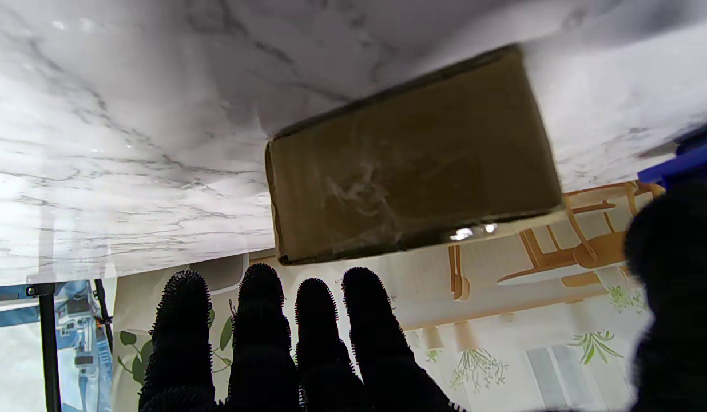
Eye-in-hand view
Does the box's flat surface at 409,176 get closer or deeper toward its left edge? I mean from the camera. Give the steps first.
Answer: Normal (right, down, forward): x=-0.34, y=0.01, z=-0.94
Result: Deeper
